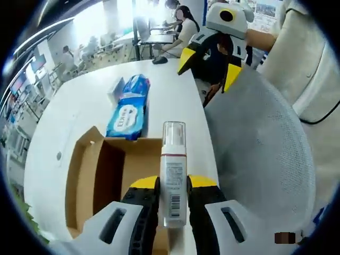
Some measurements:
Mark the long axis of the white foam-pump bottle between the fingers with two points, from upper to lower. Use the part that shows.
(172, 121) and (173, 228)
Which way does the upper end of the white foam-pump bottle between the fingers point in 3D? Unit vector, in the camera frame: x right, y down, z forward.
[0.01, -0.87, 0.50]
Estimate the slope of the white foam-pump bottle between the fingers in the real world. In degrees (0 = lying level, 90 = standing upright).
4 deg.
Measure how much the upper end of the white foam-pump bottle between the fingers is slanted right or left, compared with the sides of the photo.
0 deg.
